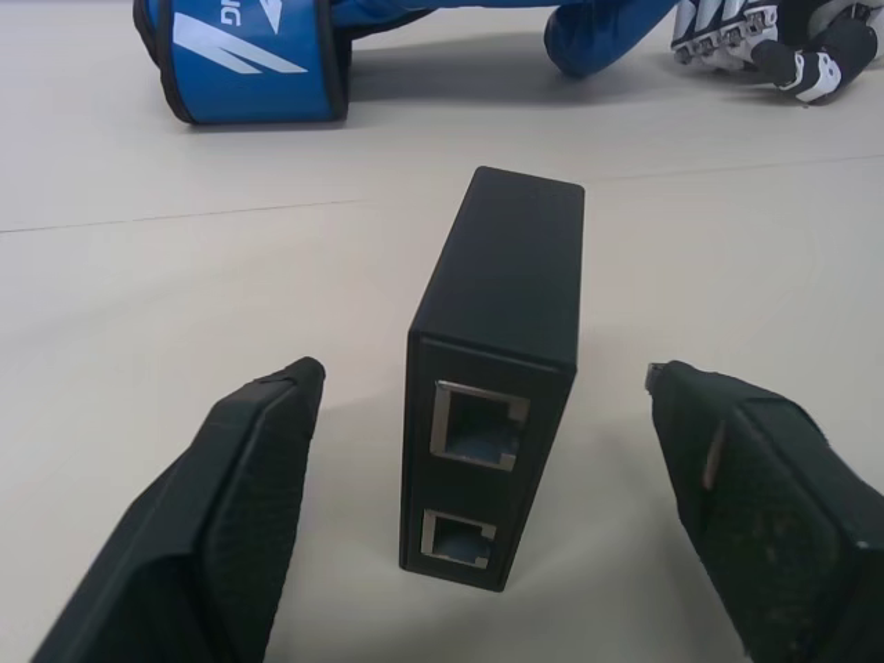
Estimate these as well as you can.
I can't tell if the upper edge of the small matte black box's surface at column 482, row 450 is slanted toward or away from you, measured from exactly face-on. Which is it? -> Toward me.
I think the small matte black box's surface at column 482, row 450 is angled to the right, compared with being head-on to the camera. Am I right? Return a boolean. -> False
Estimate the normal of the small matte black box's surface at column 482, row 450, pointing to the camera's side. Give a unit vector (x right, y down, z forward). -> x=-0.19, y=0.51, z=-0.84
